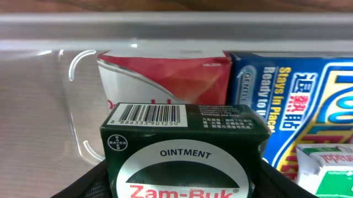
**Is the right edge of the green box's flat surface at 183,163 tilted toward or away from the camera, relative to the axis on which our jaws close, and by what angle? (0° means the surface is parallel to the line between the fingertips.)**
1 deg toward.

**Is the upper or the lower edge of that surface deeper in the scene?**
Lower.

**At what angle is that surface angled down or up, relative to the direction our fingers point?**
6 deg up.

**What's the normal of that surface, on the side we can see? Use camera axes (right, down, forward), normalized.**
(-0.02, 0.35, -0.94)

